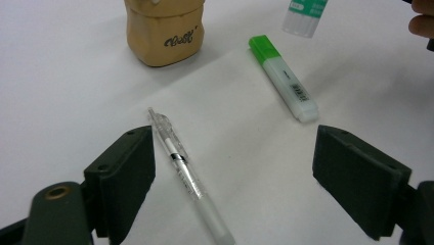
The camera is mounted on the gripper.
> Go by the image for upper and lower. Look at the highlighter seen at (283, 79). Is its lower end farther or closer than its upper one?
Closer.
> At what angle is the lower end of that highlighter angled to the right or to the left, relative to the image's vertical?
To the right by 35°.
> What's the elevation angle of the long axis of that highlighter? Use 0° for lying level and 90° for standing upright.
1°.
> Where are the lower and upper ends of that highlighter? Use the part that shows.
(313, 121) and (253, 36)
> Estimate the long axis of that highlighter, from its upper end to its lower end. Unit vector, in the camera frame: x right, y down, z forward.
[0.37, 0.81, -0.45]
